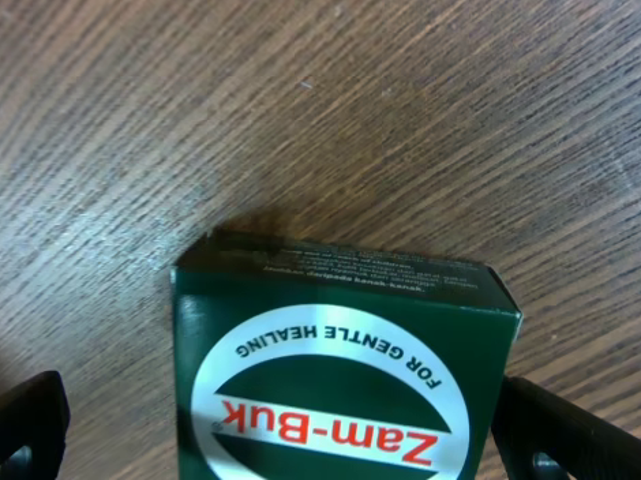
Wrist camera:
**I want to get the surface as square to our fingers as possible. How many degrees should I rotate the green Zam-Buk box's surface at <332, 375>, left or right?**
Turn it right by 9°

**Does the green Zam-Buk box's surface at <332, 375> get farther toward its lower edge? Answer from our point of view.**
Yes

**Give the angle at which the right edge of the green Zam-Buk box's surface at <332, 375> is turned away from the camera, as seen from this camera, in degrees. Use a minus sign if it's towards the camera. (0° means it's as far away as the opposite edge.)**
-5

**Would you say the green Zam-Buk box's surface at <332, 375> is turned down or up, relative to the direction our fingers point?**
Up

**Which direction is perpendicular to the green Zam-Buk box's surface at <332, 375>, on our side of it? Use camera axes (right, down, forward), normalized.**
x=-0.09, y=0.29, z=-0.95

